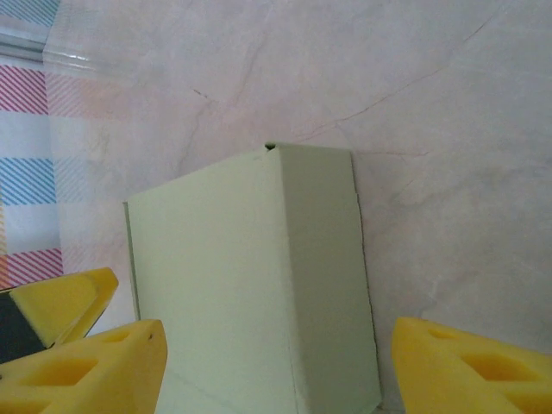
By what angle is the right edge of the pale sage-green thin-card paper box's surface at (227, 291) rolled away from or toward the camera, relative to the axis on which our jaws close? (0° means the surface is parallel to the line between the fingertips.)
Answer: toward by 48 degrees
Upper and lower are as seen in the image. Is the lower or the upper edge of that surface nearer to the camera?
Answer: upper
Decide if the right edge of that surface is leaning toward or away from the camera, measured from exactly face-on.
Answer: toward
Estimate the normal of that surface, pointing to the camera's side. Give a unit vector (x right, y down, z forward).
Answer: [-0.74, 0.08, -0.67]
